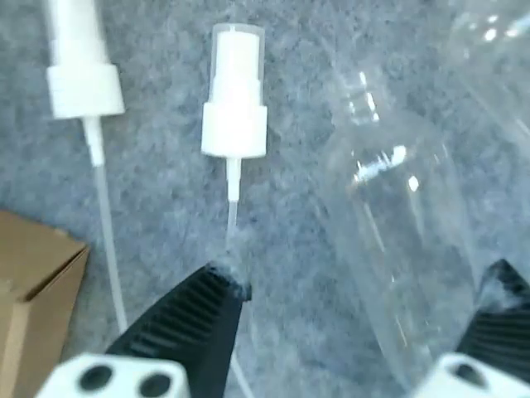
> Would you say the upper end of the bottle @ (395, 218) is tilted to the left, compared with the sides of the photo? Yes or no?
Yes
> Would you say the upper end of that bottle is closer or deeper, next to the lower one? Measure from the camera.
Closer
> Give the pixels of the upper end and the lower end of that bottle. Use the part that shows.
(362, 66) and (432, 386)
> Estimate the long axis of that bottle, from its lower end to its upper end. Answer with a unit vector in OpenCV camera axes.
[-0.29, -0.92, -0.25]
